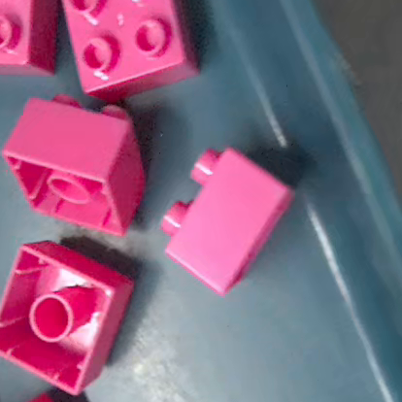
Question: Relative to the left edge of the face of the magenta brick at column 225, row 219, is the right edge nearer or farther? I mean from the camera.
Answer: nearer

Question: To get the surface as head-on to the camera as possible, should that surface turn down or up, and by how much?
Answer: turn it 1 degree up

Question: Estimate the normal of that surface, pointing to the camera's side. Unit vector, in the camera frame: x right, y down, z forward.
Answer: [-0.22, 0.00, -0.98]

